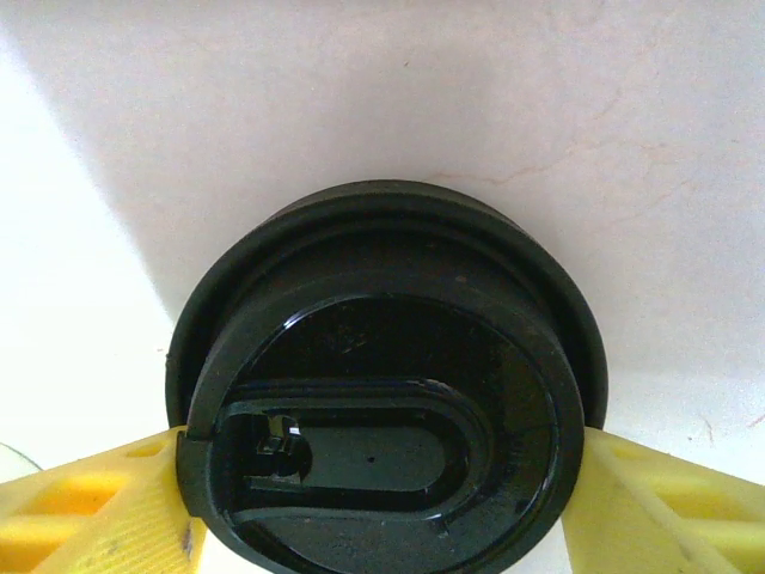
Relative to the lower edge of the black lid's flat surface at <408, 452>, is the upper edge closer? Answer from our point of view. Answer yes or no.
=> yes
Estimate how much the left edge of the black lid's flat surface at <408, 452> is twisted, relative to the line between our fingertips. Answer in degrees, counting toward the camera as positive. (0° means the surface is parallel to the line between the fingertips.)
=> -1
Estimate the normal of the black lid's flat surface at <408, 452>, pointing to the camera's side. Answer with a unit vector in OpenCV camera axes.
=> x=-0.02, y=0.30, z=-0.96
